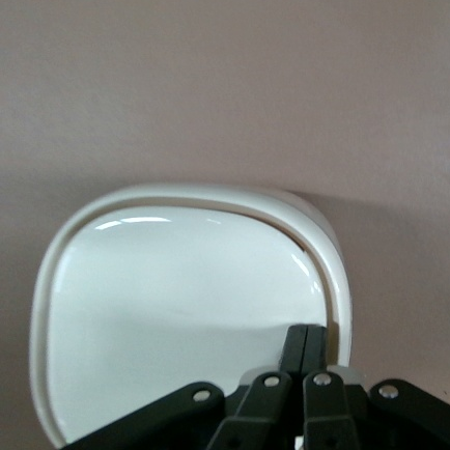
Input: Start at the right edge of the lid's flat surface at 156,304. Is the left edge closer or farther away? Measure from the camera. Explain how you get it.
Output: Normal (right, down, forward): (-0.28, 0.20, -0.94)
Result: Farther away.
